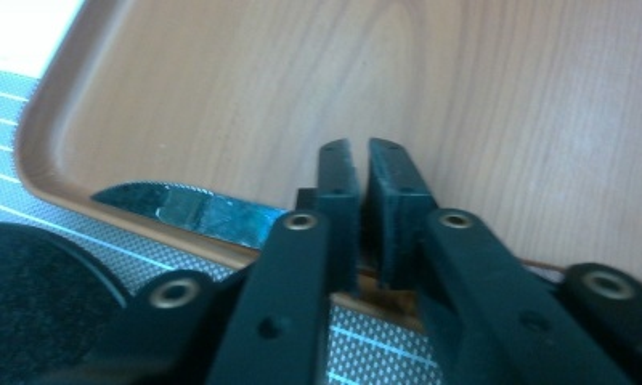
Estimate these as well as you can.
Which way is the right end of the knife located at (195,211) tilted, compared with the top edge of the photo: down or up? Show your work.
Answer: Ends: right (280,230); left (95,187)
Result: Down
